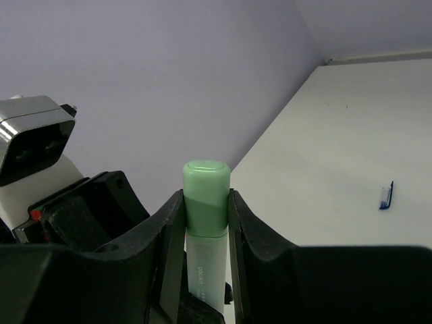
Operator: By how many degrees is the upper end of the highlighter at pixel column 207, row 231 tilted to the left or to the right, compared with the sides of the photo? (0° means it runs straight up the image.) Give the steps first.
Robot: Ends: upper column 210, row 160; lower column 204, row 312
Result: right by 2 degrees
